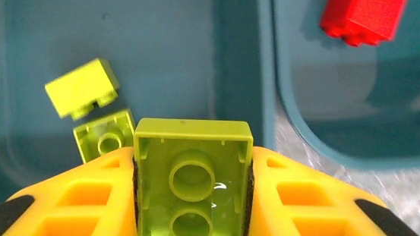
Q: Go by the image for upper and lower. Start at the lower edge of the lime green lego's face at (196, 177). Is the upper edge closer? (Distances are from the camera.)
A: yes
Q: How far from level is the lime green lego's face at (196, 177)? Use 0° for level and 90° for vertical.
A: 12 deg
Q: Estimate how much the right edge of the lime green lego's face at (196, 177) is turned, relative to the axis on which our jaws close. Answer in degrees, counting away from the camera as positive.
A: 1
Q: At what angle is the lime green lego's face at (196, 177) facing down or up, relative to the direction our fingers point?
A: 19 deg up
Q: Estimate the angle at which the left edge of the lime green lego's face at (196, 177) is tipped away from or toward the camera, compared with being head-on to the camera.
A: 1 deg toward the camera
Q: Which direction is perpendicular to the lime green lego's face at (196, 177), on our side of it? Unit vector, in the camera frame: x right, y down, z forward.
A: (0.06, 0.31, -0.95)
